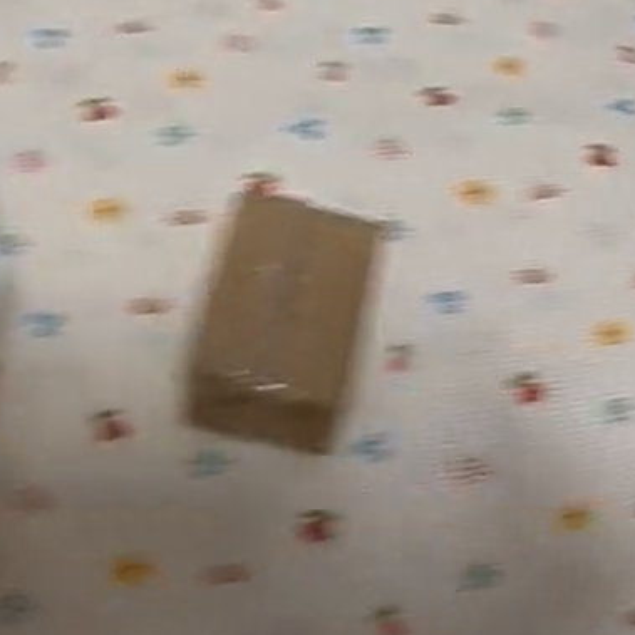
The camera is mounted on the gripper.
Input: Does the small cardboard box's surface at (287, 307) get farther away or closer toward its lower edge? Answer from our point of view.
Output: Closer.
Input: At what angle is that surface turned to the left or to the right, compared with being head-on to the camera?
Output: To the right by 6 degrees.
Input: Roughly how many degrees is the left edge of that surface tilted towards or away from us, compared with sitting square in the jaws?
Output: Towards us by 4 degrees.
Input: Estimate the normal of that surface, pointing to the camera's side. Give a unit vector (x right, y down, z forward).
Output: [0.11, -0.48, -0.87]
